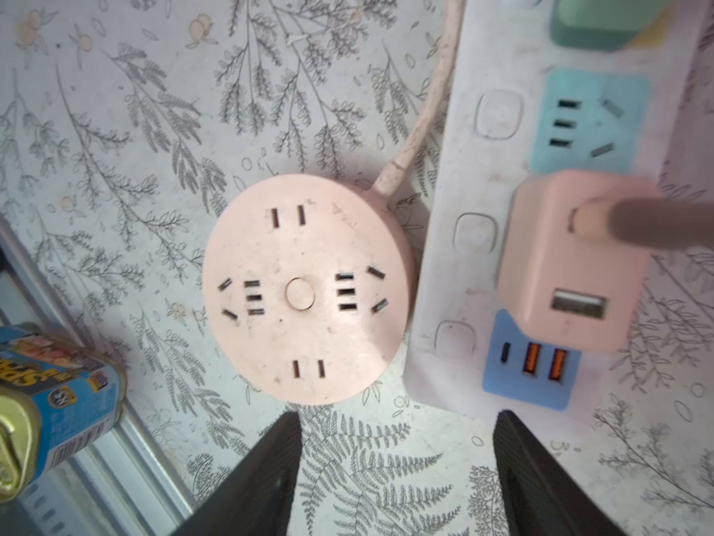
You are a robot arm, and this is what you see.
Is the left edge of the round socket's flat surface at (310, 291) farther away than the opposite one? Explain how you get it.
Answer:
Normal (right, down, forward): x=-0.30, y=0.16, z=-0.94
Result: Yes.
